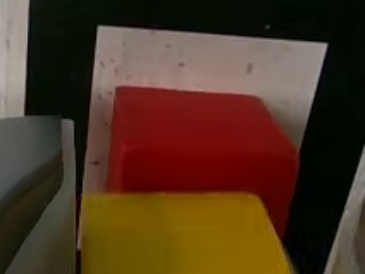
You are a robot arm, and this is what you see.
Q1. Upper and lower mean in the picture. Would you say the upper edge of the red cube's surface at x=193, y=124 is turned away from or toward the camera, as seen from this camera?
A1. away

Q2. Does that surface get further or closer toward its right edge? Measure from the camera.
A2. further

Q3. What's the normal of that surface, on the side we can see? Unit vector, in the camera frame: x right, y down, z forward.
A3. x=0.11, y=-0.92, z=-0.39

